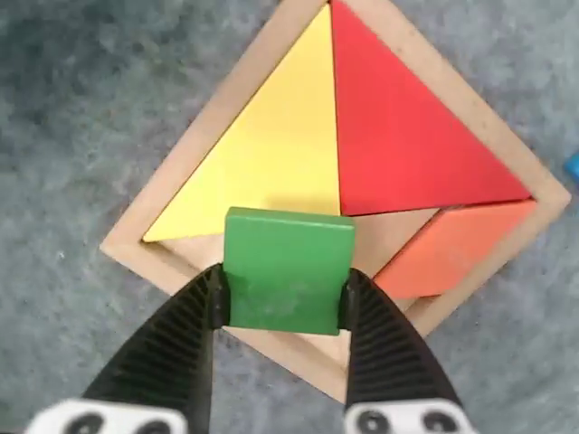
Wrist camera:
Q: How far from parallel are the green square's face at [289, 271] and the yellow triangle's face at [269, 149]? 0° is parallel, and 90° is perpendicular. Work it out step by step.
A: Normal (right, down, forward): (-0.02, 0.27, -0.96)
Other normal: (0.08, 0.32, -0.94)
Result: 7 deg
